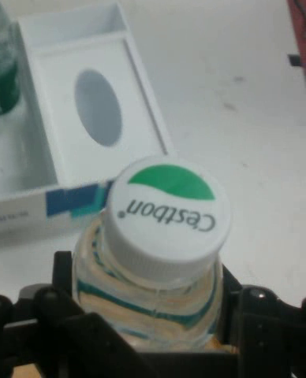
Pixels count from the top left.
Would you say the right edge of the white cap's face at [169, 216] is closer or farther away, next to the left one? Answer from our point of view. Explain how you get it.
Normal (right, down, forward): x=0.11, y=-0.62, z=-0.78
Result: farther away
